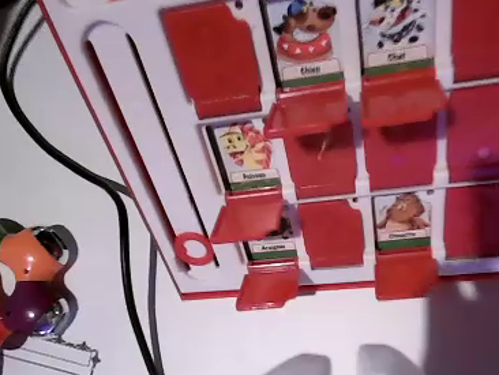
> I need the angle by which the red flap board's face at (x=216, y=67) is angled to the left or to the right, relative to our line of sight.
11 degrees to the left
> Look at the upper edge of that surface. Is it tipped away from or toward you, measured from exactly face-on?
toward me
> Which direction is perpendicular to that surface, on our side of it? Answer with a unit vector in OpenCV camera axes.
x=-0.13, y=0.46, z=-0.88
